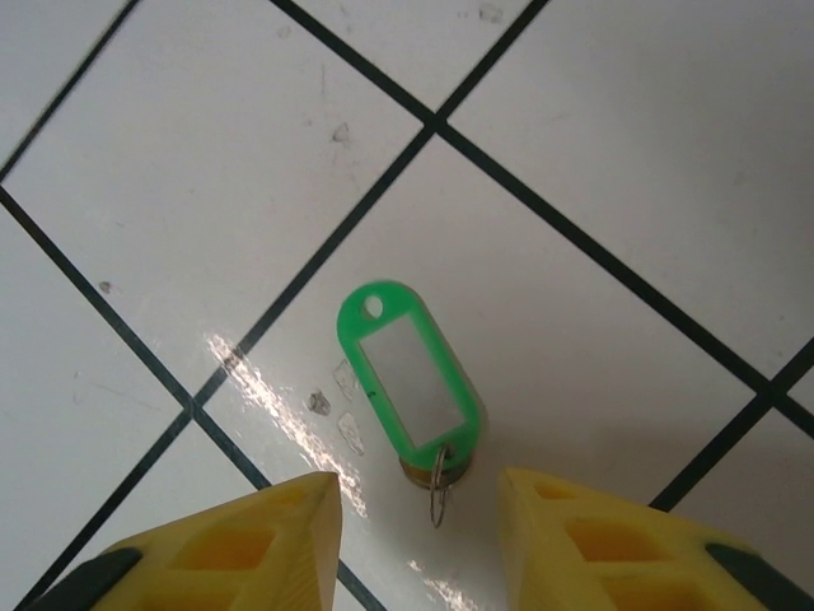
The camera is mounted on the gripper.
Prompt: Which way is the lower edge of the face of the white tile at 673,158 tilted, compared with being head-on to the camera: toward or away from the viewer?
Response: Toward

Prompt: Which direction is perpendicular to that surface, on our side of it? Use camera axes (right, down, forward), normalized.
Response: [-0.21, -0.08, -0.97]

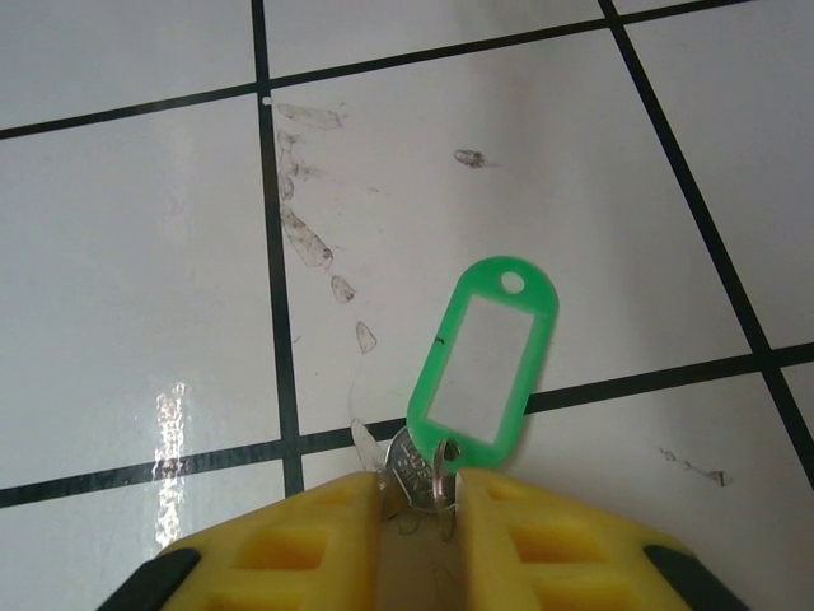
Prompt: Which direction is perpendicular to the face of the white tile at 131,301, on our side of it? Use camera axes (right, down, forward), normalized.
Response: [-0.07, -0.37, -0.93]

